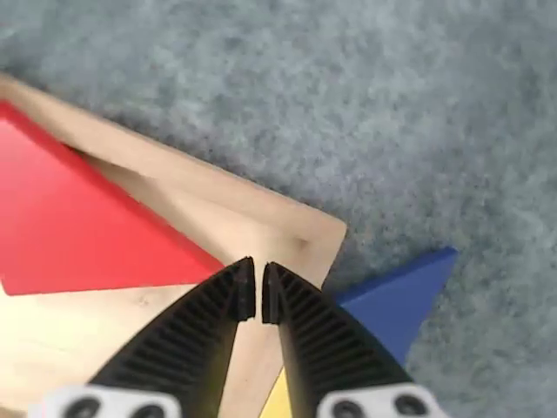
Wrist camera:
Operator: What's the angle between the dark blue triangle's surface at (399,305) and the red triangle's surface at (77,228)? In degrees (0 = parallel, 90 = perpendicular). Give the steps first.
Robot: Normal (right, down, forward): x=0.11, y=0.32, z=-0.94
Other normal: x=0.10, y=0.38, z=-0.92
Result: 4°
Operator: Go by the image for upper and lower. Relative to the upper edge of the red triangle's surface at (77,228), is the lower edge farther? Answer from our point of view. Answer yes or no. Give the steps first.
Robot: Normal (right, down, forward): x=0.10, y=0.38, z=-0.92
Result: yes
